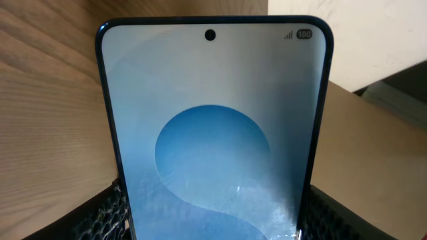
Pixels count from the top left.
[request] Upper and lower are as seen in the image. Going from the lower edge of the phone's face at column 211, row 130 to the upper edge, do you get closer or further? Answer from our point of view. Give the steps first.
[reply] Normal (right, down, forward): (-0.06, 0.33, -0.94)
Result: Closer
